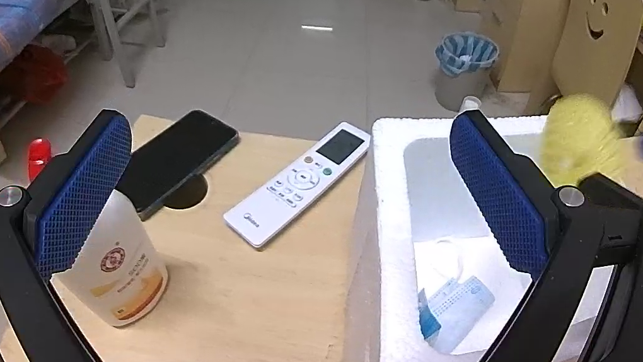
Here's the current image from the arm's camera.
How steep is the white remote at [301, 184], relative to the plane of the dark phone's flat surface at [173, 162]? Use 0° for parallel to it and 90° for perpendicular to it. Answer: 1 degree.
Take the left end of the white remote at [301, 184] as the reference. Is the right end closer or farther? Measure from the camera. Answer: Farther.
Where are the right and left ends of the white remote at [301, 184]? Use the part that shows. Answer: [362, 128] and [236, 236]
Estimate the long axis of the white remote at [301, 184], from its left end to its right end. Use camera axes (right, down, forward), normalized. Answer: x=0.63, y=-0.59, z=0.51
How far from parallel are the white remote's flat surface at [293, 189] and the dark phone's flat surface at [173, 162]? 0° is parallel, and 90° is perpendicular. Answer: 1 degree.
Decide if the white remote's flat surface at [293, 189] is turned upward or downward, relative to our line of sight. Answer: Up.
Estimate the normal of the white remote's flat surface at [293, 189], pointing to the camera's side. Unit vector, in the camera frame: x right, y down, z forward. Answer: x=0.07, y=-0.60, z=-0.80
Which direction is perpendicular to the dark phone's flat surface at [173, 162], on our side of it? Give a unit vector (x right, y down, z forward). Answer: x=0.06, y=-0.62, z=-0.78
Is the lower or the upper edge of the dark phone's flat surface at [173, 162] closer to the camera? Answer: The lower edge.
